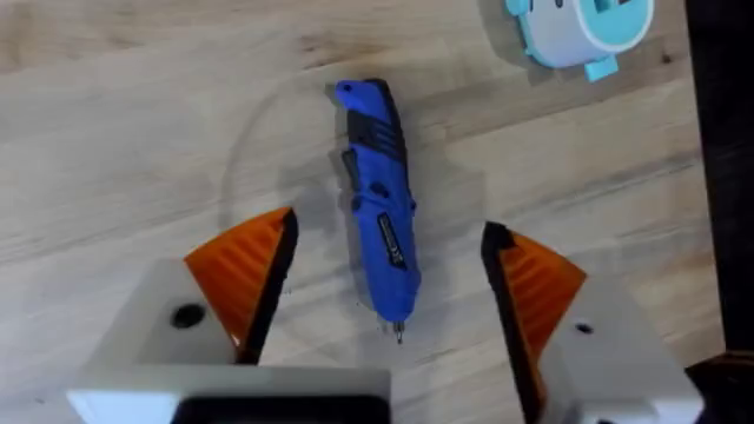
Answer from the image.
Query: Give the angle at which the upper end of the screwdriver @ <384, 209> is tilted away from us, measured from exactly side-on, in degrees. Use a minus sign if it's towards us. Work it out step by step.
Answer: Ends: upper <367, 77>; lower <401, 343>
Axis, lower to upper (right, down, forward): x=-0.13, y=-0.99, z=-0.11
Result: -7
